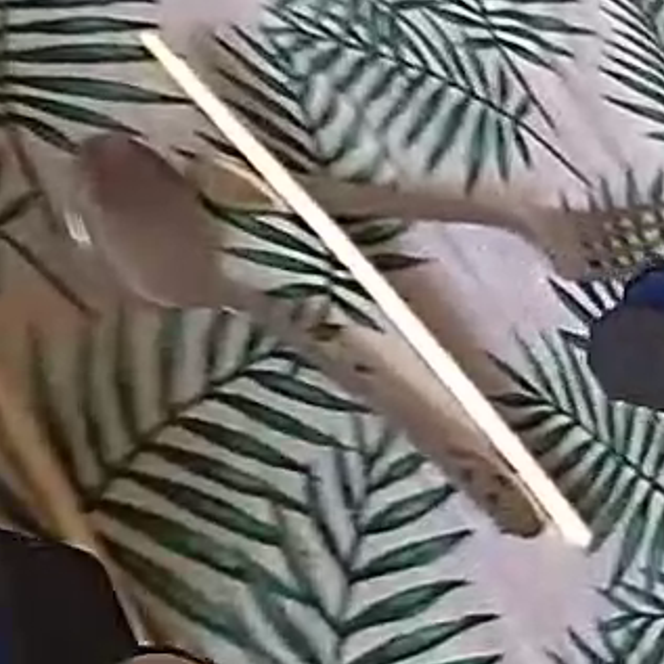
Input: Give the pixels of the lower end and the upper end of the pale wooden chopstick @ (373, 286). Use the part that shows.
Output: (588, 548) and (142, 33)
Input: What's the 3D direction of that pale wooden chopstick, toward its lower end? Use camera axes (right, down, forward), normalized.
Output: x=0.66, y=0.75, z=-0.06
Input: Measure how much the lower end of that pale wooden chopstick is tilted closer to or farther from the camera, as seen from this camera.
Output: closer by 4 degrees
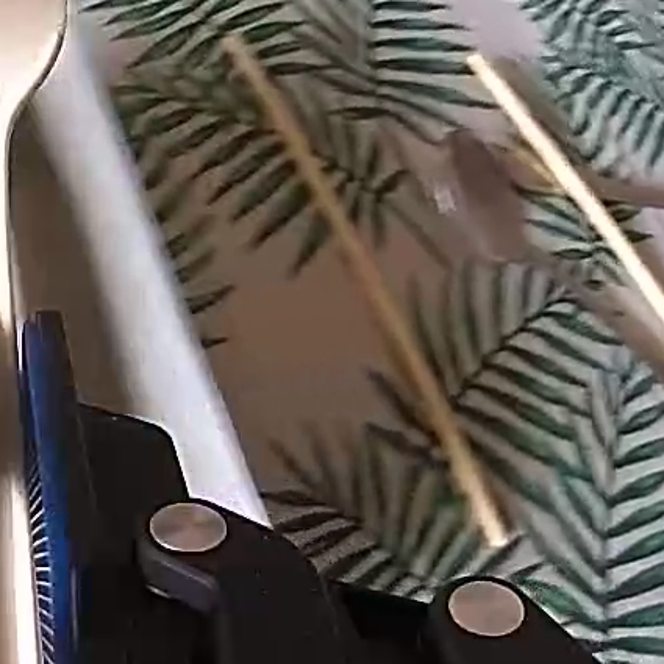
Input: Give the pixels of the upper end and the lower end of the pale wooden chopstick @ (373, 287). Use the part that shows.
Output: (229, 31) and (501, 547)
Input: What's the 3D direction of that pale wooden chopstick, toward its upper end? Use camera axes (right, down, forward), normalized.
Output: x=-0.45, y=-0.87, z=0.19
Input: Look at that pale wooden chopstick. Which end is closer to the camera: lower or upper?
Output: lower
